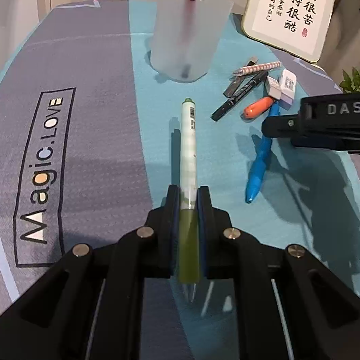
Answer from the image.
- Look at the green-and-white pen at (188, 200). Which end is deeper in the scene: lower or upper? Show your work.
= Ends: upper (187, 98); lower (189, 301)
Axis, lower to upper (right, down, forward): (0.01, -0.95, 0.31)
Result: Upper
